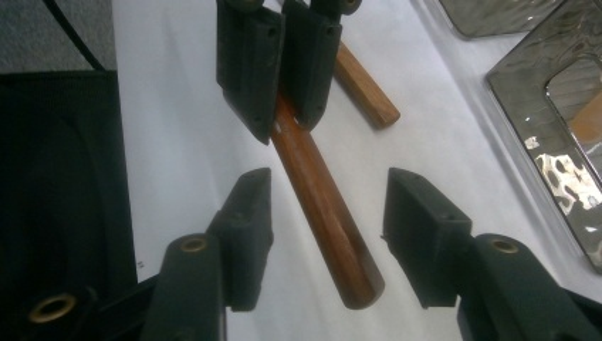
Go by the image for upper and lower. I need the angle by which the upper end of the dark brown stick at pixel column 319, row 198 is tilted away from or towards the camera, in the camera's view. 19° away
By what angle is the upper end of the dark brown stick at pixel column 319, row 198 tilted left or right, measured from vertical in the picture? 26° left
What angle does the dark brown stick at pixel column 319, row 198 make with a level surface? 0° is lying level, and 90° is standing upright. 7°
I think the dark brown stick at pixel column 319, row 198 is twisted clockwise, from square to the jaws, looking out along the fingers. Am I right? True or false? false
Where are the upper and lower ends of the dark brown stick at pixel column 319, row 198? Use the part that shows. column 271, row 99 and column 371, row 304
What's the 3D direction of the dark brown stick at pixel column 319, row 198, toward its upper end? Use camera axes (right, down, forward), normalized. (-0.40, -0.83, 0.39)
